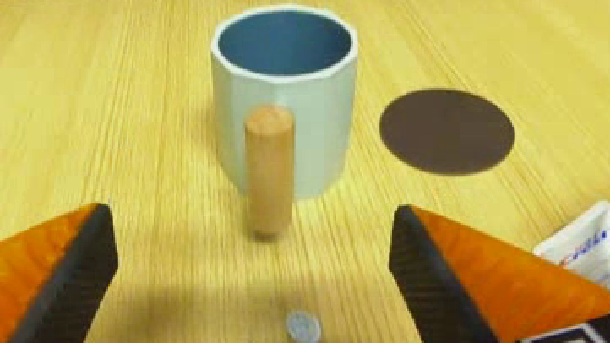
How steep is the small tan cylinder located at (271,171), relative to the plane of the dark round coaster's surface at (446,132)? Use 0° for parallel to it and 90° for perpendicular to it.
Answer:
80 deg
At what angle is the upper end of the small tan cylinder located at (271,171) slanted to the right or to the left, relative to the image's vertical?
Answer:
1 deg right
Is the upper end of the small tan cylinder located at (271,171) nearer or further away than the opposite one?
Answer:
nearer
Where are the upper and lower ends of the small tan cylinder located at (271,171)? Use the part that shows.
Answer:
(272,105) and (269,237)
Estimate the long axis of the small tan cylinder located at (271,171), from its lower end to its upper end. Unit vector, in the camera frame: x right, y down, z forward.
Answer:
x=0.04, y=-0.73, z=-0.68
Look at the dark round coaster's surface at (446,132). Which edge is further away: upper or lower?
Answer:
upper
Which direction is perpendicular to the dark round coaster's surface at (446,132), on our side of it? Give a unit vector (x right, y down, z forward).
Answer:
x=0.01, y=-0.61, z=-0.79
